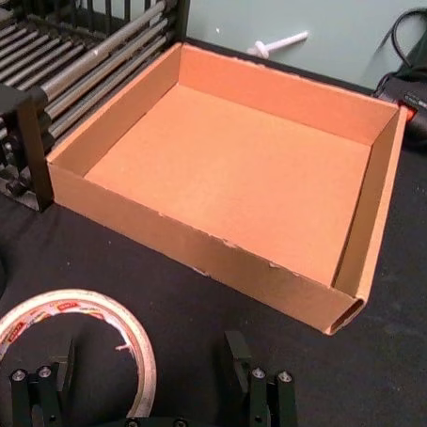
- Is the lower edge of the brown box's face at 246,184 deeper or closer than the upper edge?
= closer
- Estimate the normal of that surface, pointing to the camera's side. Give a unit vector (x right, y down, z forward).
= (0.17, -0.67, -0.72)
